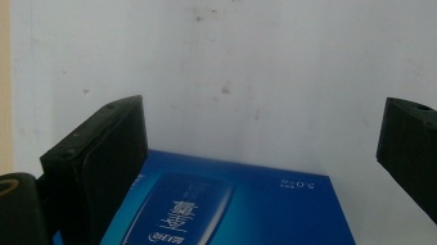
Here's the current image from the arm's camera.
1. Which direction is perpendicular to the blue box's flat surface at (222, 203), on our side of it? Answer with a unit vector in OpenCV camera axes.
(0.10, -0.95, -0.29)
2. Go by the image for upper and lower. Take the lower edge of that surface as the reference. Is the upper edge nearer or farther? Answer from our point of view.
Farther
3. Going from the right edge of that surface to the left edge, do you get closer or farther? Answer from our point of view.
Closer
